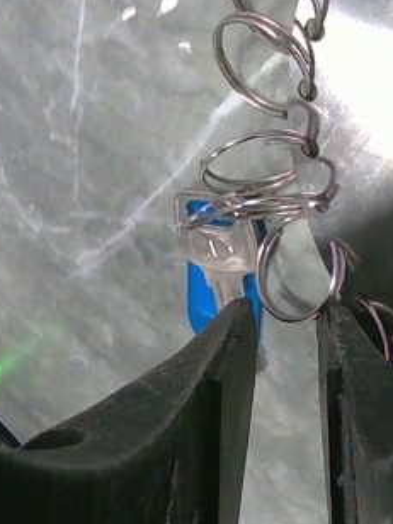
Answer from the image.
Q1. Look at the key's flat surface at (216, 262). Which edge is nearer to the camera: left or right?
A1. Right

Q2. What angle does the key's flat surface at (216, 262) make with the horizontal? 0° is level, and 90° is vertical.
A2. 4 deg

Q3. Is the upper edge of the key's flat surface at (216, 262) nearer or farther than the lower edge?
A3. Nearer

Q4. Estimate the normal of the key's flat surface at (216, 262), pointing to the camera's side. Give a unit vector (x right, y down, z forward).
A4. [-0.70, 0.40, -0.60]

